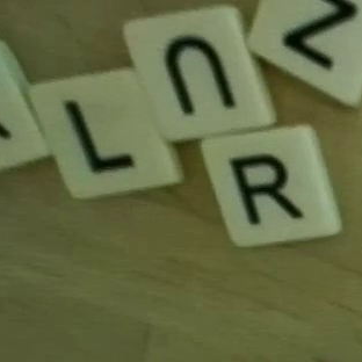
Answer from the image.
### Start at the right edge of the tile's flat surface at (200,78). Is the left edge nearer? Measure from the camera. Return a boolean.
False

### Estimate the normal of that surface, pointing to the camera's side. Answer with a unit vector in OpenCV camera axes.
(-0.47, 0.13, -0.88)

